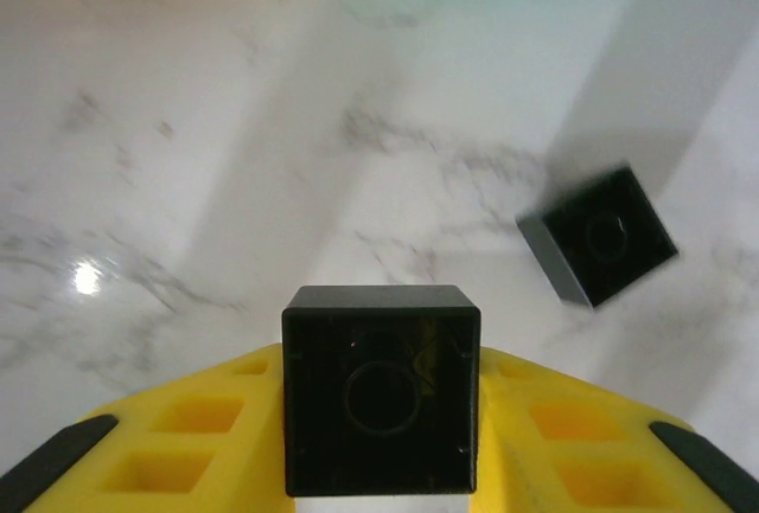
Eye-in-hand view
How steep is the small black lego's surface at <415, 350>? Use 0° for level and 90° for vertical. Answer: 5°
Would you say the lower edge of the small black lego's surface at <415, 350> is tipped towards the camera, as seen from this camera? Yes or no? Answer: No
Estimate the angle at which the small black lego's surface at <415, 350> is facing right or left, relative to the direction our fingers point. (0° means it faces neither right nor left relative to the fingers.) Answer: 4° right
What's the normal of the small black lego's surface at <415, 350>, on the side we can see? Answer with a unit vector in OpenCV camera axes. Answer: x=0.06, y=0.13, z=-0.99
